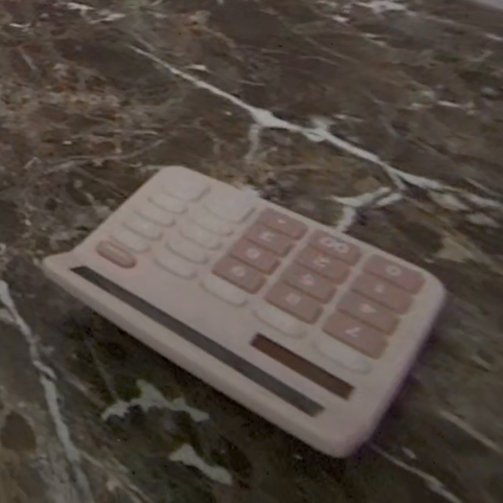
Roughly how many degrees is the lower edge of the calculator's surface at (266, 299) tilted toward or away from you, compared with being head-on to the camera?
50 deg toward me

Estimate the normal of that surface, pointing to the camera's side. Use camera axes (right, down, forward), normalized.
(0.17, -0.78, -0.60)

